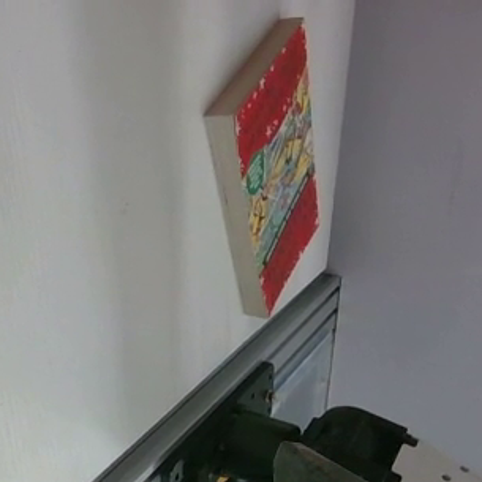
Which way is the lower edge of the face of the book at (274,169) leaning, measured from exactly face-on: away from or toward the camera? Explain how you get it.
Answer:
Normal (right, down, forward): x=0.90, y=0.15, z=-0.41
Result: Away.
